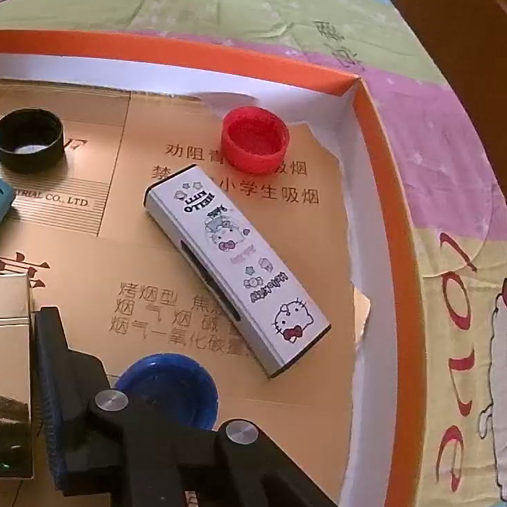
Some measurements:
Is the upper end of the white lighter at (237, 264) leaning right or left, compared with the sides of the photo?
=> Left.
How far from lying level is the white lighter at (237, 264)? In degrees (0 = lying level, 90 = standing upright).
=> 2°.
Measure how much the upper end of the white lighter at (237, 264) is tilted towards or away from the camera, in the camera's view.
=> Away from the camera by 14°.
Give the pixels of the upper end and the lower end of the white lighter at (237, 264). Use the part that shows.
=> (165, 173) and (301, 358)
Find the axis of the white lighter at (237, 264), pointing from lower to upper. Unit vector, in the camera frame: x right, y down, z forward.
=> (-0.62, -0.75, 0.22)
